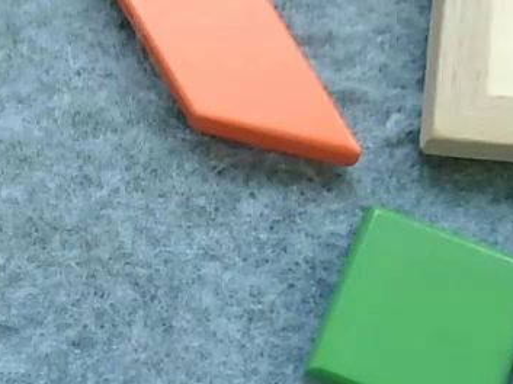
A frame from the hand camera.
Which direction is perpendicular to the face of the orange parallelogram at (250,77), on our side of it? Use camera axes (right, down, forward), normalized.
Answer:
[0.07, -0.31, -0.95]
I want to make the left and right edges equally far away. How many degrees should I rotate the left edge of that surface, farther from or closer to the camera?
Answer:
Turn it farther from the camera by 3 degrees.
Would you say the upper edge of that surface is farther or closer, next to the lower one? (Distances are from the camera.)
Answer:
Farther.
